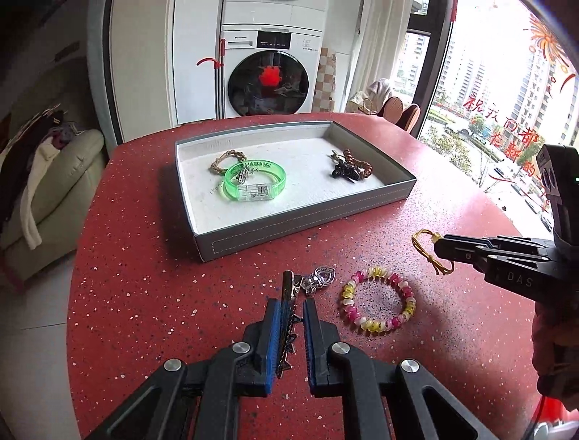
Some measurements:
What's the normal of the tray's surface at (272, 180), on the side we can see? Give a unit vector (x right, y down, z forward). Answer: [0.09, -0.72, -0.68]
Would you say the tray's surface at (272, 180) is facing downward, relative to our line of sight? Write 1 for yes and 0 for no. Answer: 0
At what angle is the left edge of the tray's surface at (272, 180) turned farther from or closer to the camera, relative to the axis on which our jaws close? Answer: 5 degrees closer
